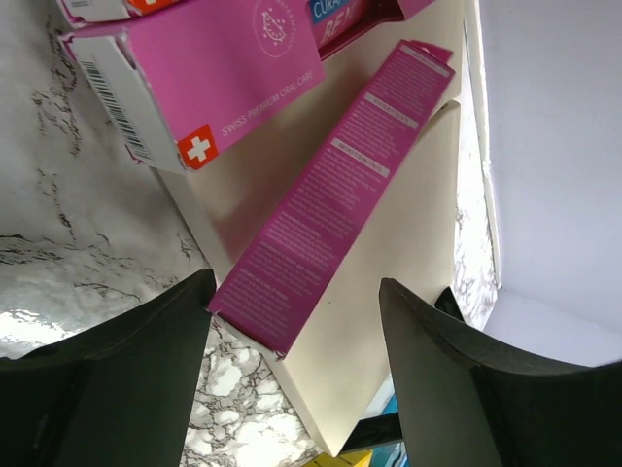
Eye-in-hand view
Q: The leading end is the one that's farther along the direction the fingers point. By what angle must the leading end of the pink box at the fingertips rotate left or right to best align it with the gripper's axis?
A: Turn it 33° left.
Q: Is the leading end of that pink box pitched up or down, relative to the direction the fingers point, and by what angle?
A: 18° up.
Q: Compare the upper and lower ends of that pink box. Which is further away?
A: Upper.
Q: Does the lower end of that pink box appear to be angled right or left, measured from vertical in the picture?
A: Left.
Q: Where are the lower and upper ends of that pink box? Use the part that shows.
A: column 242, row 338 and column 431, row 53
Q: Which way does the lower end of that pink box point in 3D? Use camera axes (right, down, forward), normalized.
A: (-0.53, 0.79, -0.32)
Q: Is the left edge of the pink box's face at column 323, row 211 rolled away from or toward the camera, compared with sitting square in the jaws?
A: Toward.
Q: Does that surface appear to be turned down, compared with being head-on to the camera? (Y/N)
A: N
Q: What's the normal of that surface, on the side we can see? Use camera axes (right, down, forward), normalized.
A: (0.24, -0.22, -0.95)
